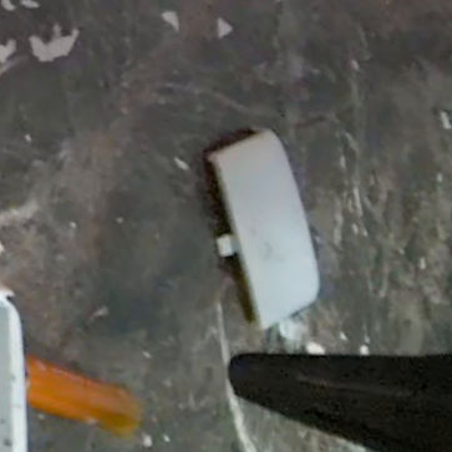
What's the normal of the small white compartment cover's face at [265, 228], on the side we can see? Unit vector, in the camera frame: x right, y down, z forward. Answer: (0.86, 0.01, -0.51)
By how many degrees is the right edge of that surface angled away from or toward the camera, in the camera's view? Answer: 61° away.
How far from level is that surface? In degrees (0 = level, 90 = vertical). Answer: 5°.
